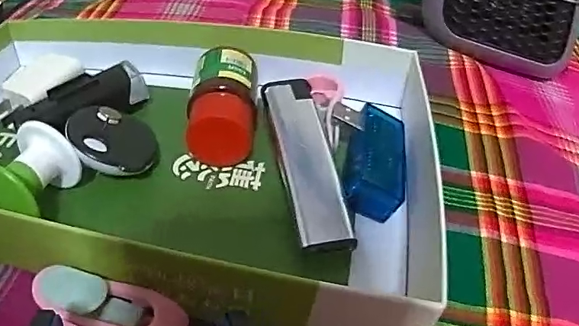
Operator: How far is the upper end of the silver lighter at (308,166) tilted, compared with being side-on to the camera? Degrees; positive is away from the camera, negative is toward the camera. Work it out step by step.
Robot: Ends: upper (282,79); lower (330,254)
Axis, lower to upper (right, down, forward): x=-0.22, y=-0.85, z=0.49
Result: 29
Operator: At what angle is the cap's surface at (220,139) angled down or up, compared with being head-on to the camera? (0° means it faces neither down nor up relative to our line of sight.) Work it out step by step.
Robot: Normal (right, down, forward): x=0.01, y=0.67, z=-0.74
Result: 40 degrees down
